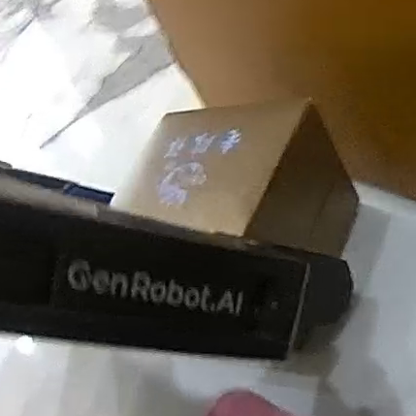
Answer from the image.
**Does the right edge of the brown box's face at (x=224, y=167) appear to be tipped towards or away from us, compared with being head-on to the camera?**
Towards.

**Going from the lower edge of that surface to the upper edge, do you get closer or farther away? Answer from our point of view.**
Farther away.

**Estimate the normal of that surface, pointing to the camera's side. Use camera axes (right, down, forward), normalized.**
[-0.50, -0.58, -0.64]

